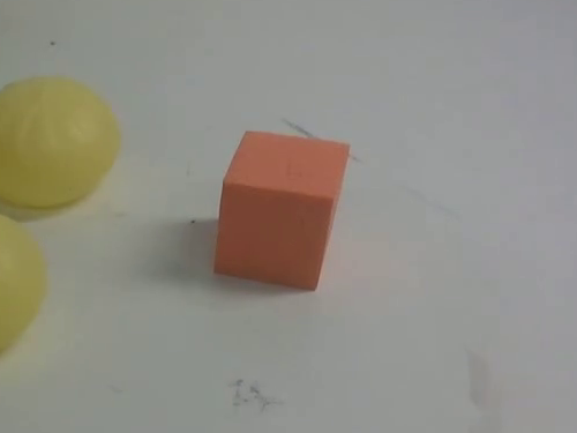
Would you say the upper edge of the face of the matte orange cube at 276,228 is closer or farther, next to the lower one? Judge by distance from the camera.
closer
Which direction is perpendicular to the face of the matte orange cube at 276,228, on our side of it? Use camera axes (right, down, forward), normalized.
(-0.15, 0.53, -0.83)
